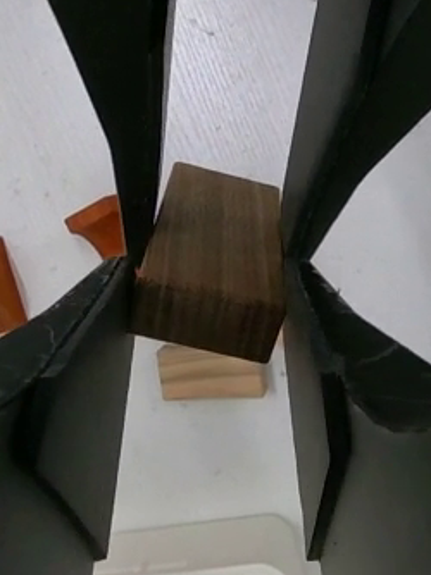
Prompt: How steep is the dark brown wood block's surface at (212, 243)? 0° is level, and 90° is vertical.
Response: 72 degrees.

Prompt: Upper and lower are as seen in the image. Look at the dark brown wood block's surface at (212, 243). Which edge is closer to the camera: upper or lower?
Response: The lower edge.

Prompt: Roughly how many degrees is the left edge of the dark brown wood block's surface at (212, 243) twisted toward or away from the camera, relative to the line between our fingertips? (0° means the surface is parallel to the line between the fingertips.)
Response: Toward the camera by 12 degrees.

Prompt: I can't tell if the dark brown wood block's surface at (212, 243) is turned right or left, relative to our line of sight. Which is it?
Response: Right.

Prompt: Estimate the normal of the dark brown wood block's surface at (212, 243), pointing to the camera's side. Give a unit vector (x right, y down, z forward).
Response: x=0.18, y=-0.81, z=-0.55

